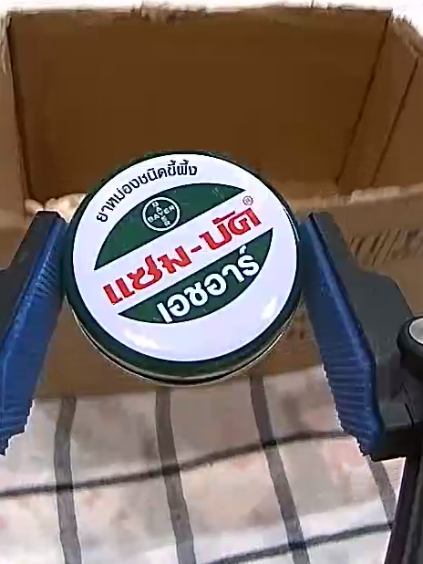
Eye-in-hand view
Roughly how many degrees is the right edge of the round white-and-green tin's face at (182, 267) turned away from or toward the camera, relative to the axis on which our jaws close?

1° toward

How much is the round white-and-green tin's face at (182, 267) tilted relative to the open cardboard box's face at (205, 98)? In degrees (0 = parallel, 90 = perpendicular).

73°

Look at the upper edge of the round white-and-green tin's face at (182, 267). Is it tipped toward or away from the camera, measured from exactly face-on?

away

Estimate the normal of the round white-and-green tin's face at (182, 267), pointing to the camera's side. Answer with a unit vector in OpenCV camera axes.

x=0.04, y=-0.30, z=-0.95

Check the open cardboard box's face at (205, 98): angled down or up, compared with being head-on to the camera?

down

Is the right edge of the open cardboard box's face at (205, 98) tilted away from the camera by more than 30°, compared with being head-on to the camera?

no

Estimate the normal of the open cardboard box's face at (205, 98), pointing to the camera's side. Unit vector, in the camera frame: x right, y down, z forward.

x=0.21, y=0.80, z=-0.56

